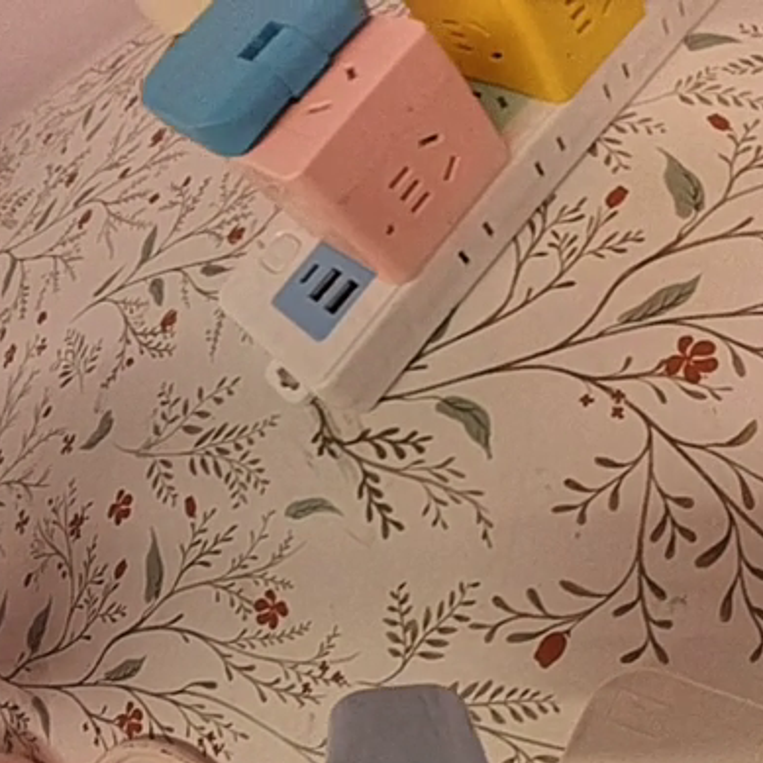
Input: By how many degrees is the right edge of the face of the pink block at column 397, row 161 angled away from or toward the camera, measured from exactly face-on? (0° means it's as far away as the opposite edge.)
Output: 41 deg away from the camera
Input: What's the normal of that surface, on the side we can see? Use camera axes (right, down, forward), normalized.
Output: (0.62, 0.47, -0.63)
